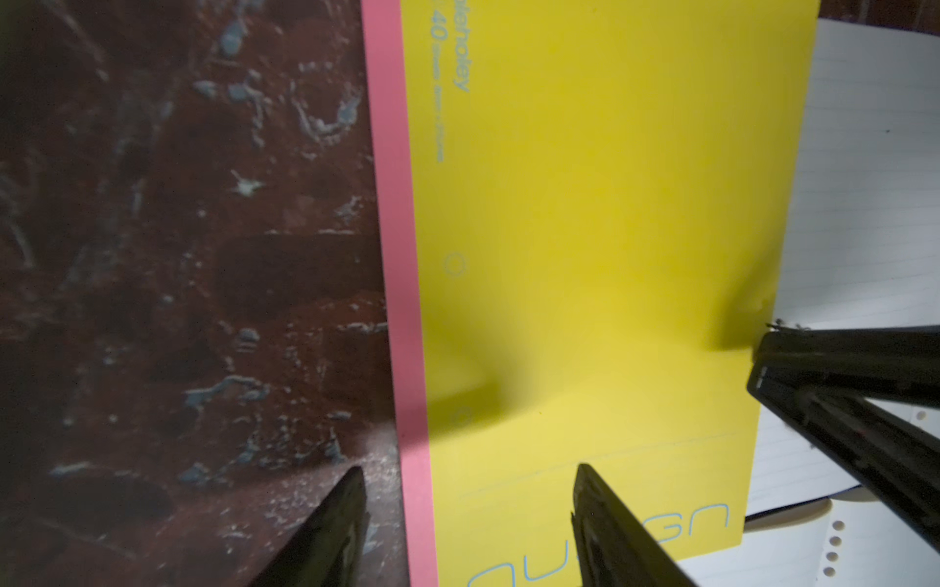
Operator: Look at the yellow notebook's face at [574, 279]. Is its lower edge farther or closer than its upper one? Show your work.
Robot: Normal (right, down, forward): [0.23, 0.19, -0.95]
Result: farther
